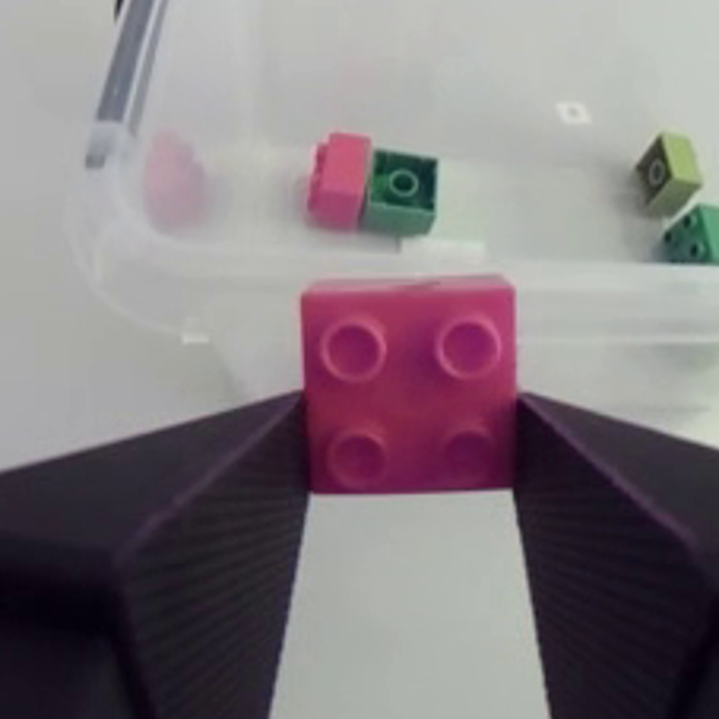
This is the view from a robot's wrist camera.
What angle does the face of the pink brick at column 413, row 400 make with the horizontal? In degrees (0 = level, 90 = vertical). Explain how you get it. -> Normal (right, down, forward): [-0.04, 0.21, -0.98]
Up: [0.11, -0.33, -0.94]
Result: 33 degrees
